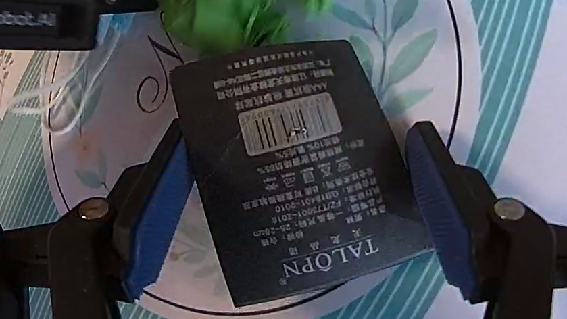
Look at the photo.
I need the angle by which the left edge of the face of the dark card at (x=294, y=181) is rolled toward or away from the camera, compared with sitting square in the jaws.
Toward by 5 degrees.

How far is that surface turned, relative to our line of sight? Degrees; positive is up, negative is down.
0

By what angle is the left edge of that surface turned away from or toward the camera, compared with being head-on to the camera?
Toward by 3 degrees.

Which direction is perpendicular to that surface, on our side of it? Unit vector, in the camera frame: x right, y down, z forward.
(0.03, -0.05, -1.00)

